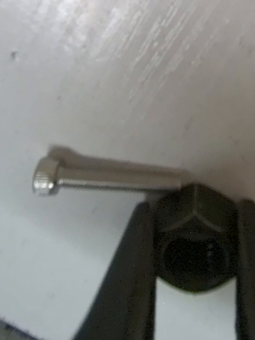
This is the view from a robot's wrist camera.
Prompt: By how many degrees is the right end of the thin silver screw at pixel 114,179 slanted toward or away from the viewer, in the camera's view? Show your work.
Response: Ends: right 190,181; left 33,176
Axis, left to right (right, down, forward): (0.99, 0.06, -0.10)
Result: 8 degrees toward

